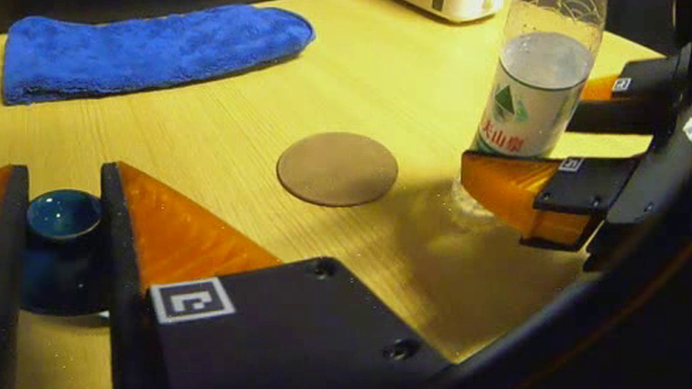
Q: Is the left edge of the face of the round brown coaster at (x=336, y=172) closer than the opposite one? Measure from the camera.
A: yes
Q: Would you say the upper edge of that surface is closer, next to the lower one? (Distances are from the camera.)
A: no
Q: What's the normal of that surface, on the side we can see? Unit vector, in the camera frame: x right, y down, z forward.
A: [0.21, -0.71, -0.67]
